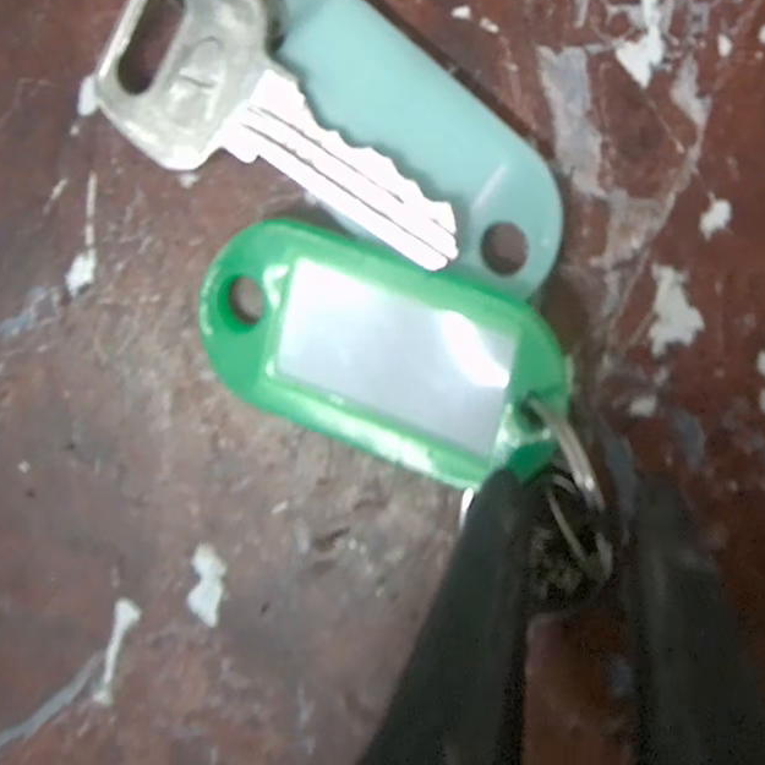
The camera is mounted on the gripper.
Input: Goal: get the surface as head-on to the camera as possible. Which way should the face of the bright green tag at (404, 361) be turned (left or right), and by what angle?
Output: turn it right by 21°
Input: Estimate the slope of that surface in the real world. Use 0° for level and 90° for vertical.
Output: 3°
